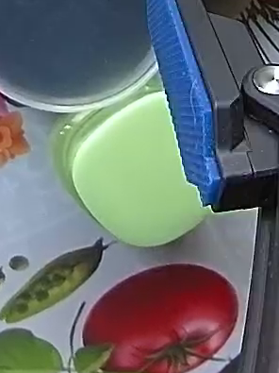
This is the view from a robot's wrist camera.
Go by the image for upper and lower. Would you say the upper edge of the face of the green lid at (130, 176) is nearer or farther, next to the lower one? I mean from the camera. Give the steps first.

Normal (right, down, forward): [0.22, 0.28, -0.94]
Result: Nearer

